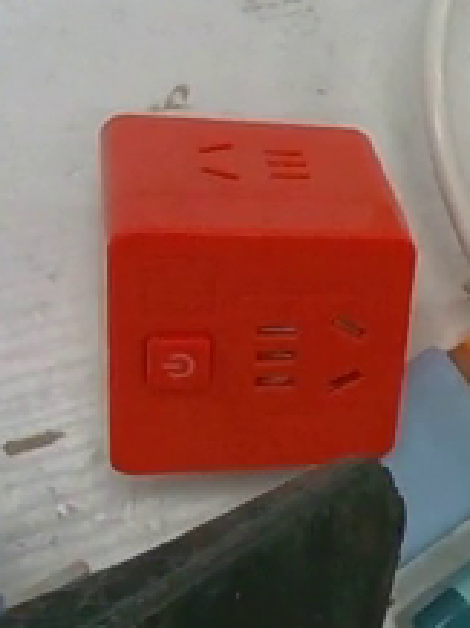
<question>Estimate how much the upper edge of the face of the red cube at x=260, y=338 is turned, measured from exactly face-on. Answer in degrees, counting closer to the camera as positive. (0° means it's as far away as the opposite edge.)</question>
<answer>30</answer>
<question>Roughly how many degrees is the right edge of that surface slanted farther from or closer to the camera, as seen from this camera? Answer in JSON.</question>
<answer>{"direction": "farther", "degrees": 8}</answer>
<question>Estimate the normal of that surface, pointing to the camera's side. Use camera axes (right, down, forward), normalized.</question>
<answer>(0.10, 0.48, -0.87)</answer>
